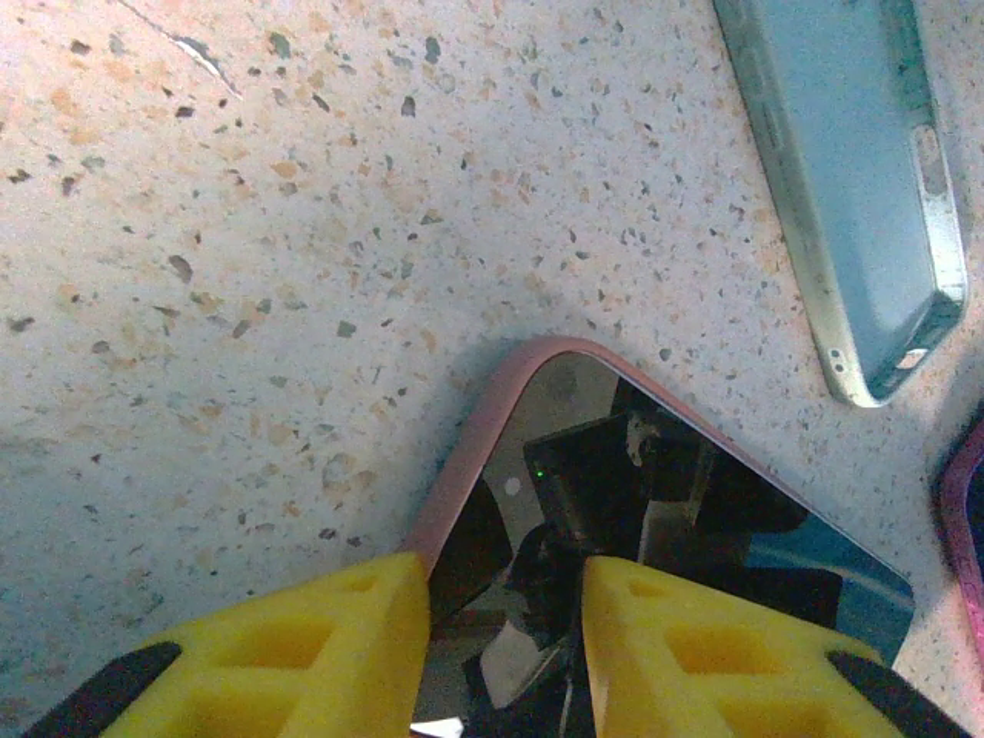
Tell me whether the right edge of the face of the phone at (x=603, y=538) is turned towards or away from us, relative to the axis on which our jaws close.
away
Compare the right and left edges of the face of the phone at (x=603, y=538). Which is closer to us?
left
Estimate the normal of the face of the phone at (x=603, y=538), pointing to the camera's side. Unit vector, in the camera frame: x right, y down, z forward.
x=0.50, y=0.03, z=-0.87
